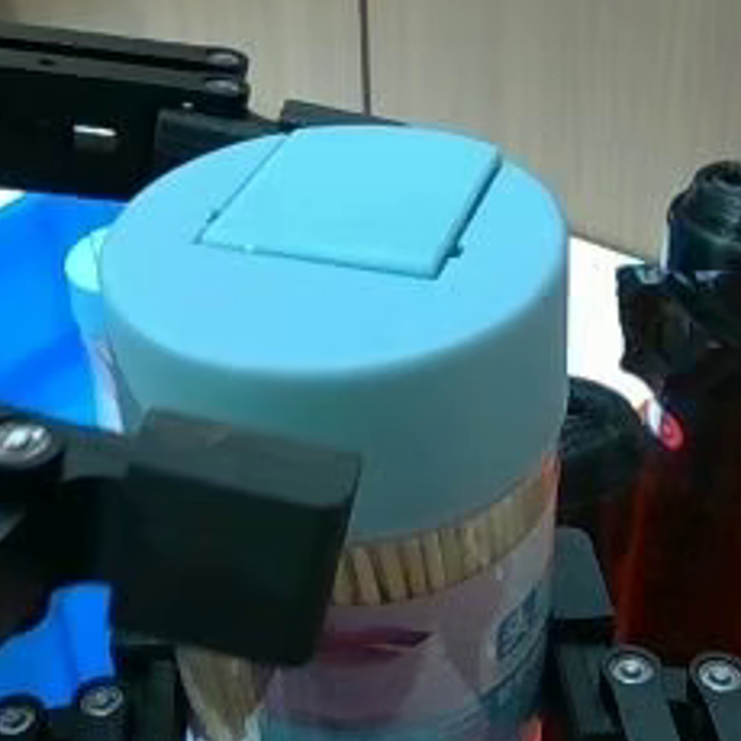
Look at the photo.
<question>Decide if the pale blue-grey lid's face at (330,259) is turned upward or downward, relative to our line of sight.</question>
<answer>up</answer>
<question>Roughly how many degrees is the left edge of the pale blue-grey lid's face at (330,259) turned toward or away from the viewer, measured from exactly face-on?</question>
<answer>4° away</answer>
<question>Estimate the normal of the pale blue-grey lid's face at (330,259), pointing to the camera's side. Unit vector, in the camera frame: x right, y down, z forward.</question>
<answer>[-0.02, -0.76, -0.65]</answer>
